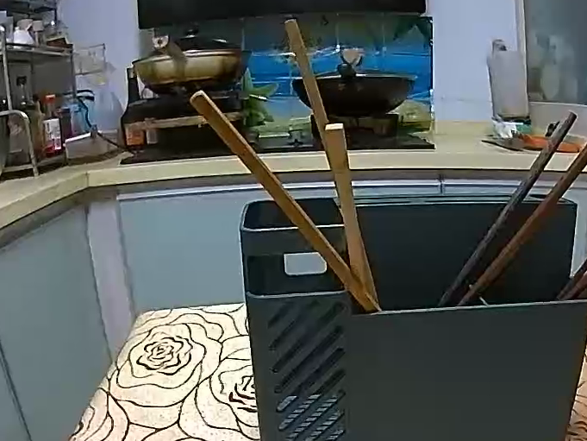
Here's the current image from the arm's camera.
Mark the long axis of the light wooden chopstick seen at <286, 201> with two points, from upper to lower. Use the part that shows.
<194, 93> and <374, 312>
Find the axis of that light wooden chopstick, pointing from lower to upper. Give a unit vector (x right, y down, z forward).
(-0.56, -0.69, -0.46)
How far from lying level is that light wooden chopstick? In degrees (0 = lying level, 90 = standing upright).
53 degrees
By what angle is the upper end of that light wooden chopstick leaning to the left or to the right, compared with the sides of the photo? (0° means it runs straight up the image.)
39 degrees left
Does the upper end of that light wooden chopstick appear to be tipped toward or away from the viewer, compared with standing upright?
toward
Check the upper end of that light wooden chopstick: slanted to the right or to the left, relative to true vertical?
left
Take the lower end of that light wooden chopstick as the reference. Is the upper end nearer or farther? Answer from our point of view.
nearer
